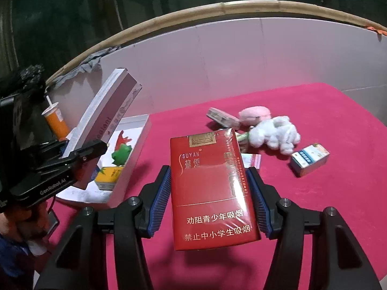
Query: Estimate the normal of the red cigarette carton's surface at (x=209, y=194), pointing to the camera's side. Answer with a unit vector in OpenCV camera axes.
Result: x=-0.19, y=-0.54, z=-0.82
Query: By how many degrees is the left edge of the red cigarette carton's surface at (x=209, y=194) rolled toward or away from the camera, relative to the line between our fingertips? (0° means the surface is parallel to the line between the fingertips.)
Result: away from the camera by 7 degrees
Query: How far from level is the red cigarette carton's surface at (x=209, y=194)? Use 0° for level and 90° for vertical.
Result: 17 degrees
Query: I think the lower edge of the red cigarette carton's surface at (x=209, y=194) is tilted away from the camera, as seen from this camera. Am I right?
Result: no
